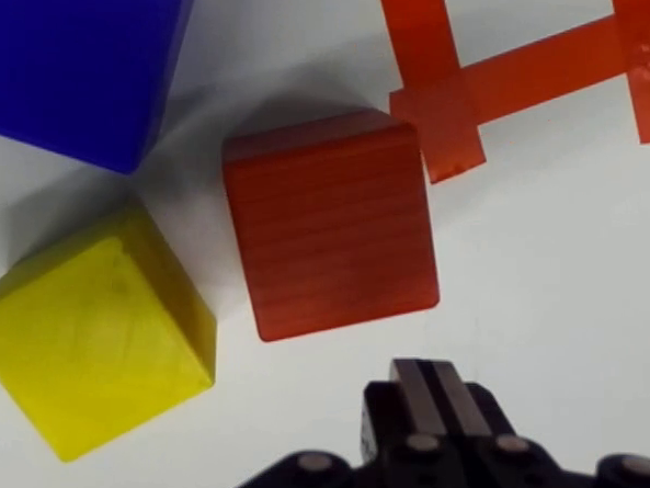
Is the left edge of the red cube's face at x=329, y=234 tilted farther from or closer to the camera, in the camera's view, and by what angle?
closer by 7°
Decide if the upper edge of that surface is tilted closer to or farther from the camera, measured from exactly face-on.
closer
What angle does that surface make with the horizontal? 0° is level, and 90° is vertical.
3°
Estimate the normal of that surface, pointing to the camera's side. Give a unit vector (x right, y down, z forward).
[0.12, 0.27, -0.95]
